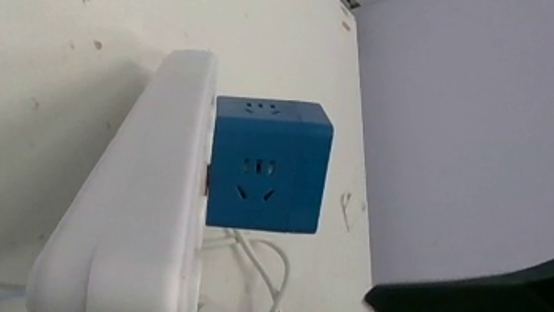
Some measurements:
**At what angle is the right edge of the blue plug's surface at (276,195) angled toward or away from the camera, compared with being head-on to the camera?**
away by 5°

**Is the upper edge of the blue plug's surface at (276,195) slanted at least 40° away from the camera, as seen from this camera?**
no

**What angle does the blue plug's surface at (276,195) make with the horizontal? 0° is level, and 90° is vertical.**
66°

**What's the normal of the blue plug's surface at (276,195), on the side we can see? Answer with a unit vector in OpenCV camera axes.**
(0.08, 0.22, -0.97)

